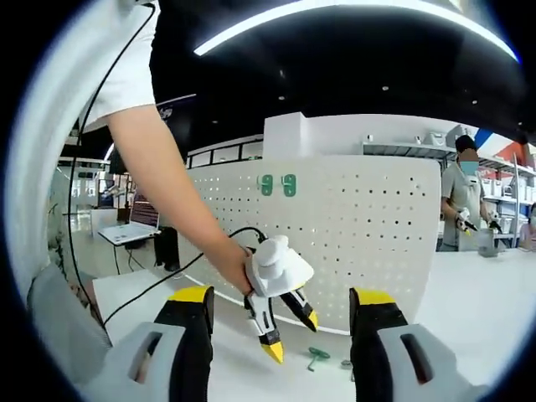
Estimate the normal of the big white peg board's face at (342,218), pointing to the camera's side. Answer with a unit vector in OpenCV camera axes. (-0.50, -0.01, -0.86)
